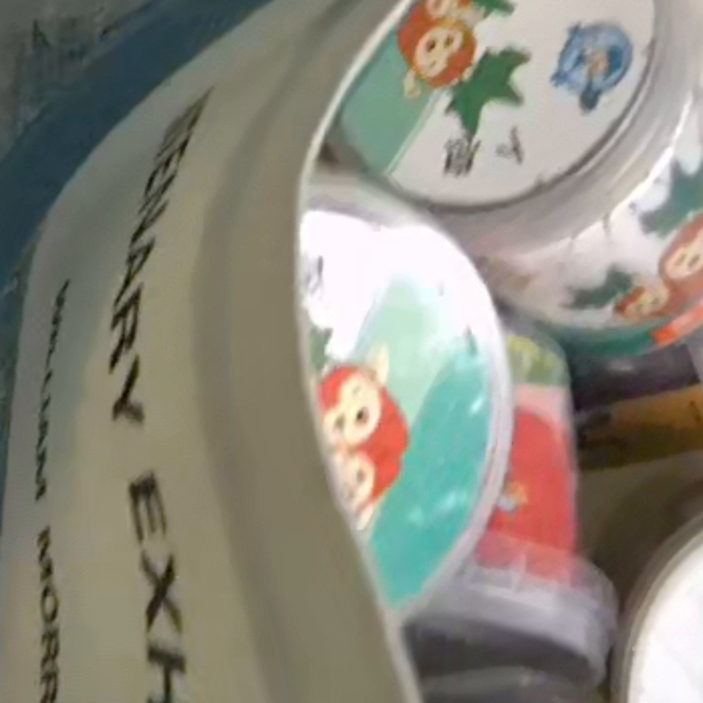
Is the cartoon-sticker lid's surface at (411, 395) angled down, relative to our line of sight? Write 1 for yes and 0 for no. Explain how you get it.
Normal (right, down, forward): [0.37, 0.24, -0.90]
Result: 1
